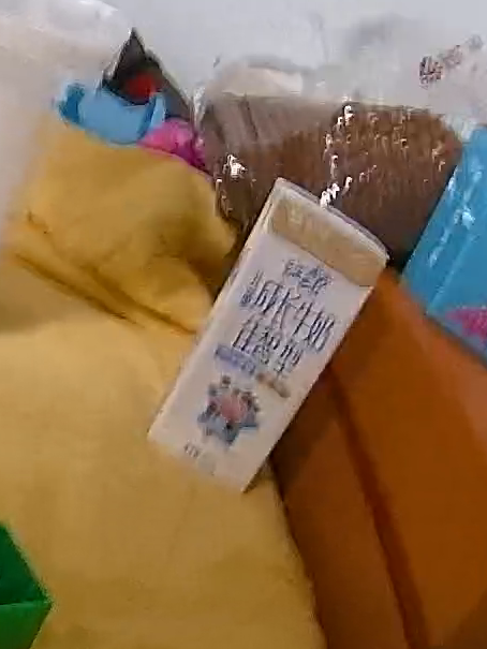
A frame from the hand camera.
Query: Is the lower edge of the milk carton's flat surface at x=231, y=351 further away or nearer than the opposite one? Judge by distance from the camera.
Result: further away
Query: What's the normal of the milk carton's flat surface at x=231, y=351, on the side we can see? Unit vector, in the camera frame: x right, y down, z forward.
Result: [-0.07, 0.24, -0.97]
